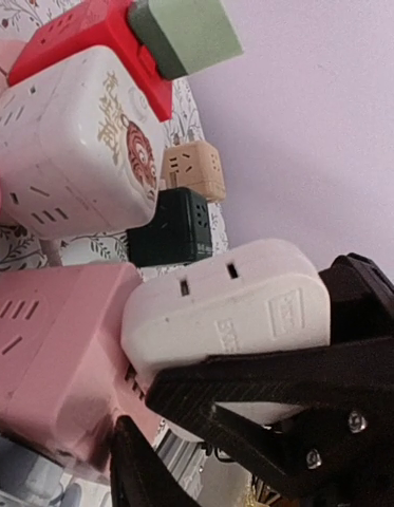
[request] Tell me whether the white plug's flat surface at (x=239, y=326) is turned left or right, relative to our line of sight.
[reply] Right.
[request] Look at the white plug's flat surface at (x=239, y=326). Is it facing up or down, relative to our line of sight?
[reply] Down.
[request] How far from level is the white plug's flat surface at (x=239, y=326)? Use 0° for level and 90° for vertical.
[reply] 70°.
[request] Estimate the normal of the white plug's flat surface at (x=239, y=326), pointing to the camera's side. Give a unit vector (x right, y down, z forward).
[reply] (0.13, 0.49, -0.86)
